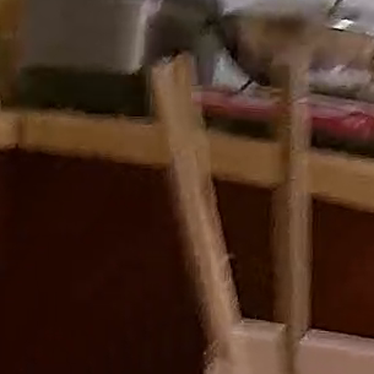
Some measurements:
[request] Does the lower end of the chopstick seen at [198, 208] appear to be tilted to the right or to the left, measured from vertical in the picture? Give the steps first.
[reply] Ends: lower [231, 360]; upper [166, 57]
Result: Right.
